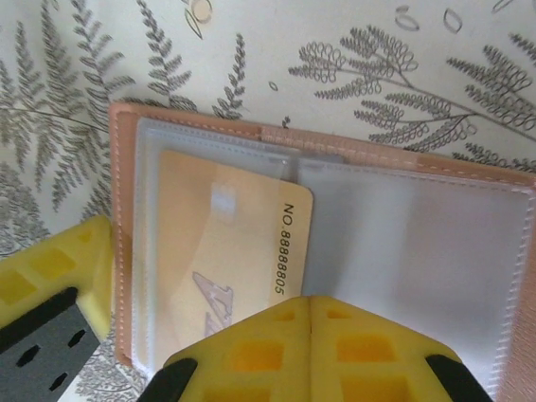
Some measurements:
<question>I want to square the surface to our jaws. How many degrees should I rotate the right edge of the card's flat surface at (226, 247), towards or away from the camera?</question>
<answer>turn it 25 degrees away from the camera</answer>
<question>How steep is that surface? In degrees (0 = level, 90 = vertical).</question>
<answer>1 degree</answer>
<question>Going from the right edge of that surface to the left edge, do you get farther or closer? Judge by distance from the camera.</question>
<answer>farther</answer>
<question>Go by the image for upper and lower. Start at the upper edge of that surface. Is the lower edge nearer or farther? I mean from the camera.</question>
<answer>farther</answer>
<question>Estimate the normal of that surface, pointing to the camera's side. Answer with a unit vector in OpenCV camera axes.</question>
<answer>x=-0.51, y=0.22, z=-0.83</answer>
